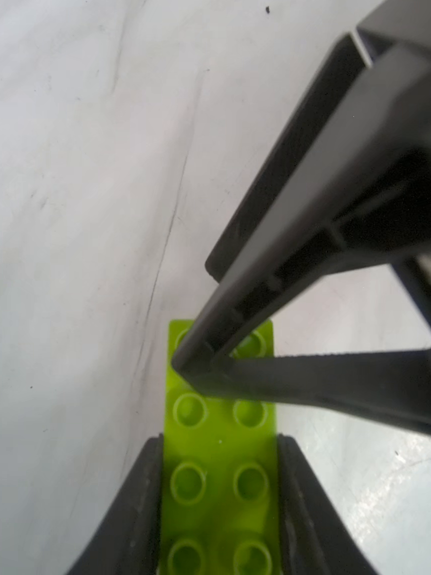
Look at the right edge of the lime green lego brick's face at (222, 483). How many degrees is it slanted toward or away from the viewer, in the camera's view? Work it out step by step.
Normal (right, down, forward): [0.03, -0.31, -0.95]
Result: Away by 3°
